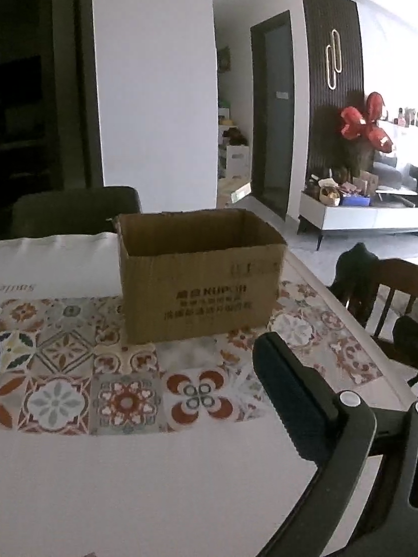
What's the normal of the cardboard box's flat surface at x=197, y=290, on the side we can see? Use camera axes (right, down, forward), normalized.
(0.30, 0.55, -0.78)

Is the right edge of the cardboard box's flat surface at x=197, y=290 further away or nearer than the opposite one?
Further away

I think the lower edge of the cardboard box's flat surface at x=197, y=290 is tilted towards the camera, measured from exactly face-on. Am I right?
Nope

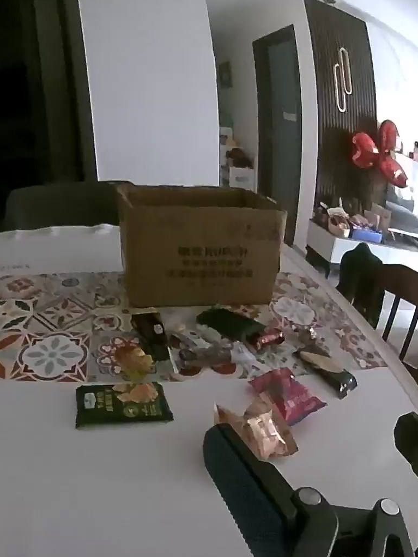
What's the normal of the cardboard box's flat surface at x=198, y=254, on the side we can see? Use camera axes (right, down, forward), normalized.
(0.28, 0.47, -0.84)

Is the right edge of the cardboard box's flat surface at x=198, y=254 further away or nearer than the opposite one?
Further away

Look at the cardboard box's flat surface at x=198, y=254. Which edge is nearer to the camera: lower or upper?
Upper

